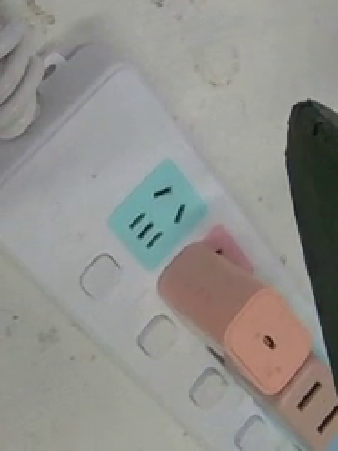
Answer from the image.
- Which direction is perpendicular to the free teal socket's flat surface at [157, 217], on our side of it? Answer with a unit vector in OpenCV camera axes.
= (0.55, 0.40, -0.73)
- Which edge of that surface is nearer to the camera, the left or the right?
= Left.
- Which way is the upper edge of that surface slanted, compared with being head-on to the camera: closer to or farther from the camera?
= Closer.
